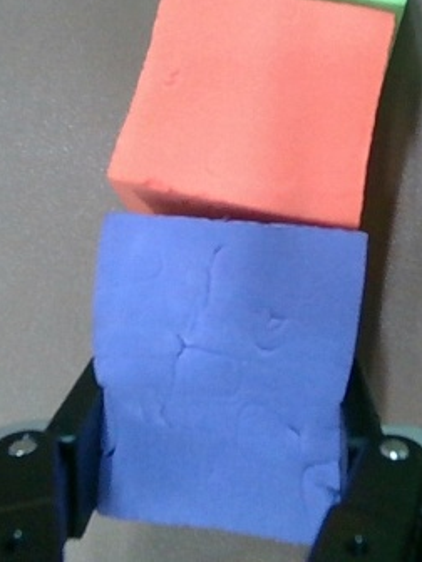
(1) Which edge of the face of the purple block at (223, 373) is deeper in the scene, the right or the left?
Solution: left
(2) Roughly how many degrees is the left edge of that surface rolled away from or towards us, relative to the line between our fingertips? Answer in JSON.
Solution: {"direction": "away", "degrees": 6}
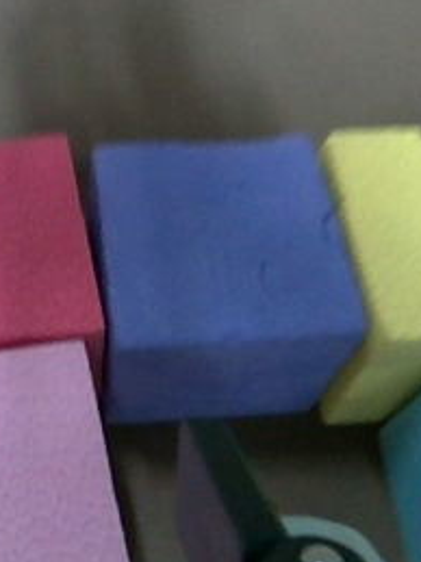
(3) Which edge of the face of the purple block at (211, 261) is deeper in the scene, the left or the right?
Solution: right
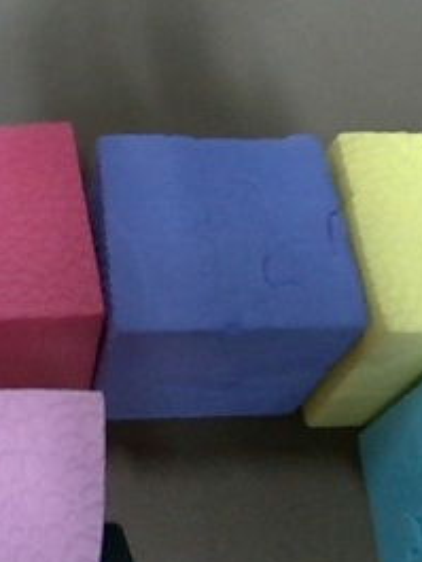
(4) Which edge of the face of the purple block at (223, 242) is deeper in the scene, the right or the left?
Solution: right
